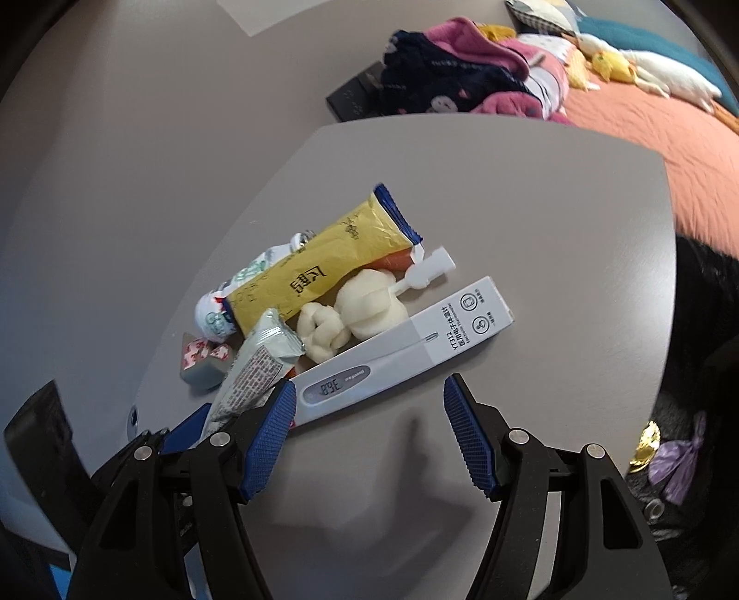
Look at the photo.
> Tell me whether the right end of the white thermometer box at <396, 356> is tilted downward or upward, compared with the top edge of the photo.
up
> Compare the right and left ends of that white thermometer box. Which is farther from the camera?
left
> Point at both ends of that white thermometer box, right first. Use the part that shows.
<503, 298> and <286, 408>
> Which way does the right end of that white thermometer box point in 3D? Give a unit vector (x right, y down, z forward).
(0.85, -0.49, -0.20)
